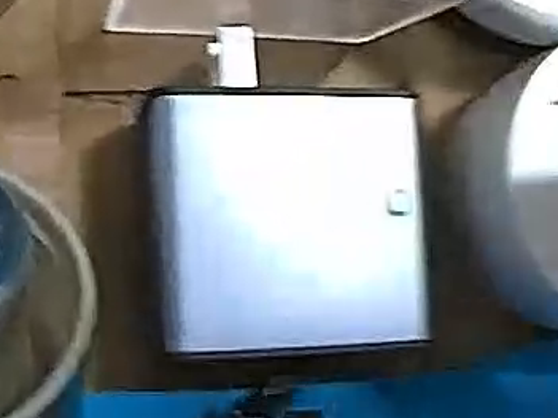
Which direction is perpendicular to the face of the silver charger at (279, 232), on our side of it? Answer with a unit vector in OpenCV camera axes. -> [0.21, -0.10, -0.97]
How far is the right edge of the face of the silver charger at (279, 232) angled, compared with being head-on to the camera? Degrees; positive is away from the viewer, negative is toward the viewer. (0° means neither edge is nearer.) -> 12
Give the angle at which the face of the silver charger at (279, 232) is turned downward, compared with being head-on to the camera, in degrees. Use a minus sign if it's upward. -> -4
